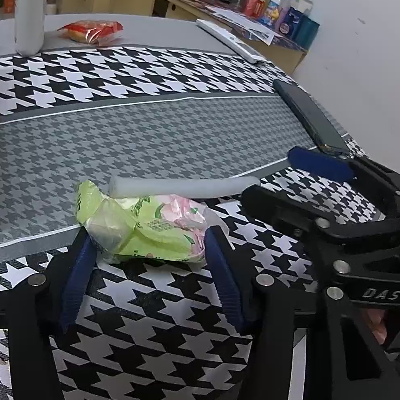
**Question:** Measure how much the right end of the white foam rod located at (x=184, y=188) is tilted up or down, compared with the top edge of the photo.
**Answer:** 0 deg

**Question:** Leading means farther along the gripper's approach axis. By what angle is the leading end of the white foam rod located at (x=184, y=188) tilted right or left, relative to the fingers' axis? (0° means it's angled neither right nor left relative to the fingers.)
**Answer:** 70 deg right

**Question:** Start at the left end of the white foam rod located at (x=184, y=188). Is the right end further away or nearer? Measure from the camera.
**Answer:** further away

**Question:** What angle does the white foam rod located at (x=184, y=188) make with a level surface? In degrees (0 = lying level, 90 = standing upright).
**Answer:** 4 deg

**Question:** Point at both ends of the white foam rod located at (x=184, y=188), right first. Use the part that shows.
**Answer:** (x=259, y=187) and (x=108, y=187)

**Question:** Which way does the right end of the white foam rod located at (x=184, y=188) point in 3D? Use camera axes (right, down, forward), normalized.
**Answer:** (0.84, -0.03, 0.54)

